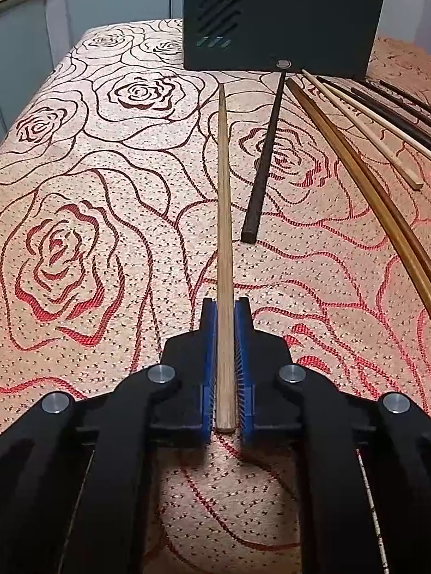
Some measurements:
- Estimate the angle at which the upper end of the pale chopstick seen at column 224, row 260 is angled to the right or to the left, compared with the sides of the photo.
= to the left by 1°
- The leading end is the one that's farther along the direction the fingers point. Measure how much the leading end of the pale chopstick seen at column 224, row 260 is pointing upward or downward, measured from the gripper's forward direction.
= upward by 29°
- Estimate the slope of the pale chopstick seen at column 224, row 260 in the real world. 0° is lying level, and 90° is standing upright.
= 2°
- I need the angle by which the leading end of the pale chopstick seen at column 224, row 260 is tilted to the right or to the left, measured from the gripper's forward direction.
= 0°
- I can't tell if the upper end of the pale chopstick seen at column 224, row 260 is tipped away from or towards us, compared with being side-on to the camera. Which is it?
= away from us
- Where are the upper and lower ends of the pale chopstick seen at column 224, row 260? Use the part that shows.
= column 222, row 85 and column 226, row 434
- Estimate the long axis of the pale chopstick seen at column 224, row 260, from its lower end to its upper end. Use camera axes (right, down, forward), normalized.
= x=0.01, y=-0.82, z=0.58
